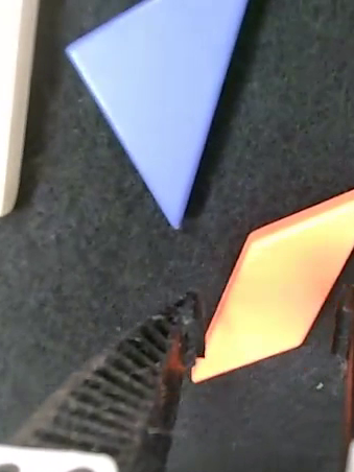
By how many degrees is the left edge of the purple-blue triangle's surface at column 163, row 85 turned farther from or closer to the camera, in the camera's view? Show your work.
Normal (right, down, forward): x=-0.07, y=0.39, z=-0.92
Result: Farther by 6°.
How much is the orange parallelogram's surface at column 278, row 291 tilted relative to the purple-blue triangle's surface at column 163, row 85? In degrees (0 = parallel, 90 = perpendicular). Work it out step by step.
Normal (right, down, forward): x=-0.07, y=0.44, z=-0.90
Other normal: x=-0.07, y=0.39, z=-0.92
Result: 3°.
